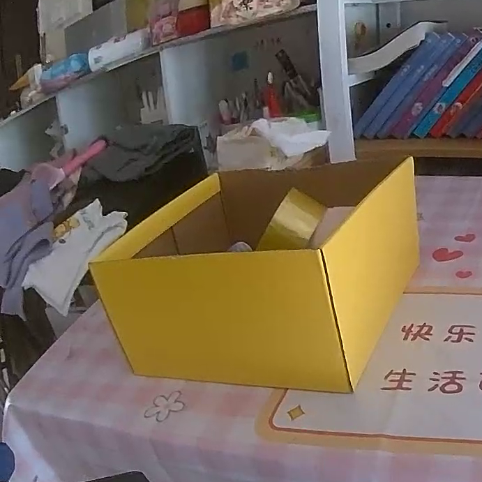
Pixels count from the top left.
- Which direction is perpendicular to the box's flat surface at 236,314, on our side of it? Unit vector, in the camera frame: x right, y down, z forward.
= [-0.50, 0.43, -0.75]
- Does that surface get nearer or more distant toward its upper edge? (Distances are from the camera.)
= nearer
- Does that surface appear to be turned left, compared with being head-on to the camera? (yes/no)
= yes
